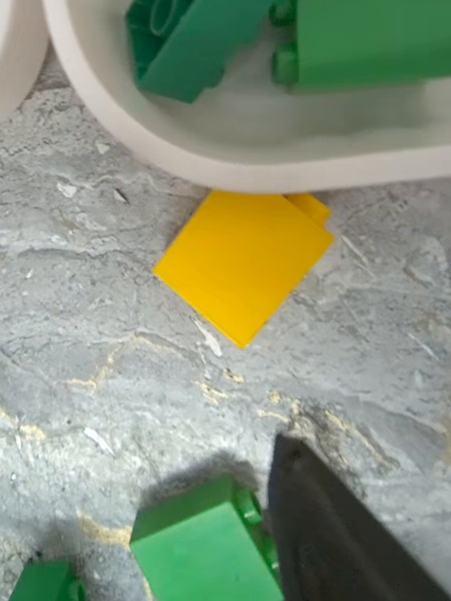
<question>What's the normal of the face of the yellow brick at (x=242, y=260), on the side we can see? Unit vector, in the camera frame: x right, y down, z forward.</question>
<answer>[-0.02, 0.27, -0.96]</answer>
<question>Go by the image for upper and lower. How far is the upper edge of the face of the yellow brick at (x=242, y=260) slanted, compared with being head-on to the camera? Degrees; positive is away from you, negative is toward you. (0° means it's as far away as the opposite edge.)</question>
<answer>-12</answer>
